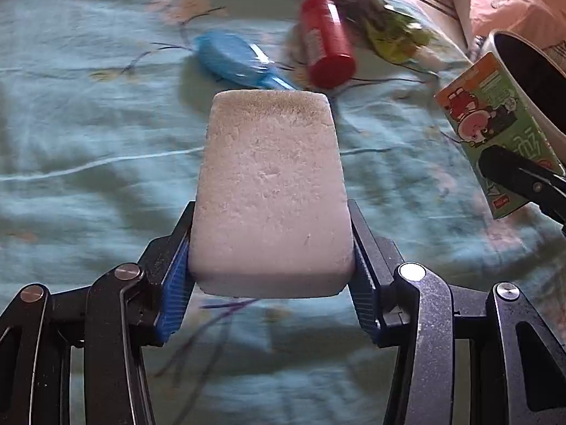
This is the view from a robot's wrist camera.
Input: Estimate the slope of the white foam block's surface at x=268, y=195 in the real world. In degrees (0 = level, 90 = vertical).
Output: 12 degrees.
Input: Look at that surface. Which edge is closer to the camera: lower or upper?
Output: Lower.
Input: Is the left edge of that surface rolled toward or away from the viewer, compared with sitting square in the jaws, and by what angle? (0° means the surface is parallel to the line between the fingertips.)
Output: 0 degrees.
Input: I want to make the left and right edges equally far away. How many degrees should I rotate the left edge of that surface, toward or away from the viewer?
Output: 0 degrees.
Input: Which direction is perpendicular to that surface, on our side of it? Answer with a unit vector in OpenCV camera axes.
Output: [0.04, -0.47, -0.88]
